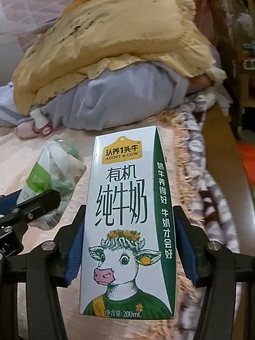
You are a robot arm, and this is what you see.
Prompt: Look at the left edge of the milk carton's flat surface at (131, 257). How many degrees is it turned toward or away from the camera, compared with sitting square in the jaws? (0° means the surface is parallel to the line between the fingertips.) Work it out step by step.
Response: Normal (right, down, forward): (-0.29, -0.50, -0.81)
Line between the fingertips: (1.00, 0.00, 0.00)
Result: Away by 17 degrees.

